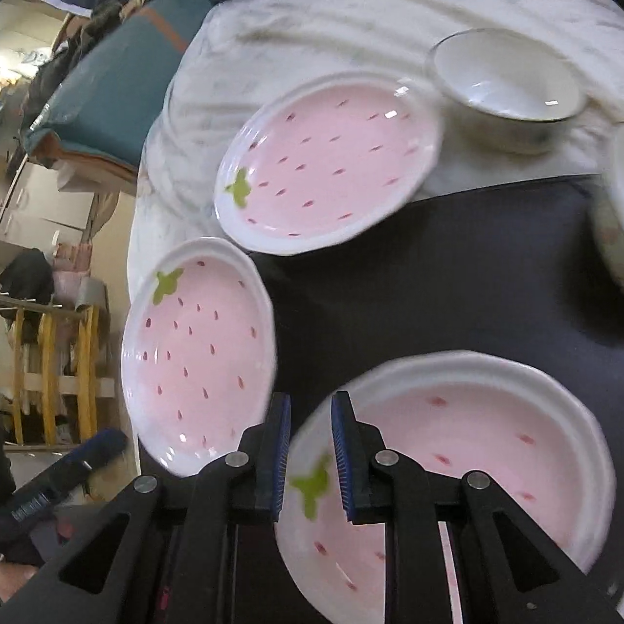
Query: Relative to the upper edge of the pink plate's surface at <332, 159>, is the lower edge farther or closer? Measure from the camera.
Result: Closer
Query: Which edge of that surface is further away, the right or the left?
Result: Left
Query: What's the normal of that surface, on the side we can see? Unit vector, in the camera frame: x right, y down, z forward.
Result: [-0.47, -0.17, -0.87]
